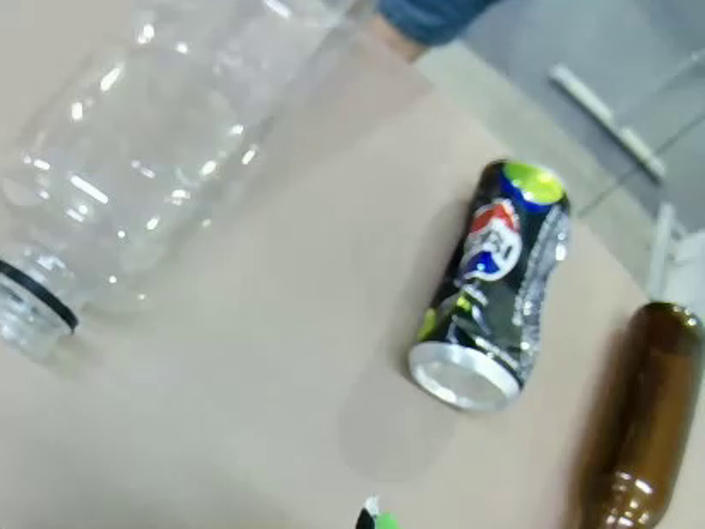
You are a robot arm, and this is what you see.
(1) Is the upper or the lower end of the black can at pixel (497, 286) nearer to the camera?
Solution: Lower.
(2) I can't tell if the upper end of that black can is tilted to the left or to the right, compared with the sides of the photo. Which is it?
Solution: Right.
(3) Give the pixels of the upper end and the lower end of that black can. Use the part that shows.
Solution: (527, 162) and (459, 407)
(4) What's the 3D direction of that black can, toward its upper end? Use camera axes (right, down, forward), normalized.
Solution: (0.34, -0.83, 0.45)
